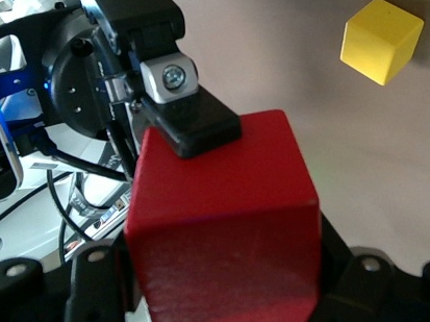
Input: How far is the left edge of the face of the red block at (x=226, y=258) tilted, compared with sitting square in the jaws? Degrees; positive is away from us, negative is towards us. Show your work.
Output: Normal (right, down, forward): x=0.01, y=0.53, z=-0.85
Line between the fingertips: x=0.99, y=0.00, z=-0.11
Result: -6
